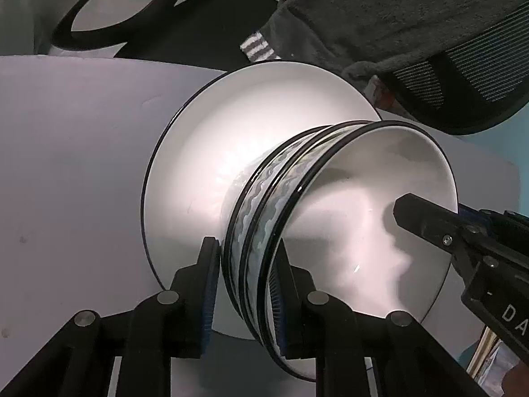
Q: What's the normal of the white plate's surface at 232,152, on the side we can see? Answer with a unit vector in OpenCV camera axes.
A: [0.29, 0.32, -0.90]
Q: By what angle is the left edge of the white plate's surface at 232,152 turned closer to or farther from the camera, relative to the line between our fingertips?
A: Closer to the camera by 12°.
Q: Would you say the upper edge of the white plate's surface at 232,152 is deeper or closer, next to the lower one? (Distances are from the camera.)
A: Closer.
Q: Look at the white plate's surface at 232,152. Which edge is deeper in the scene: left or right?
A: The right edge.
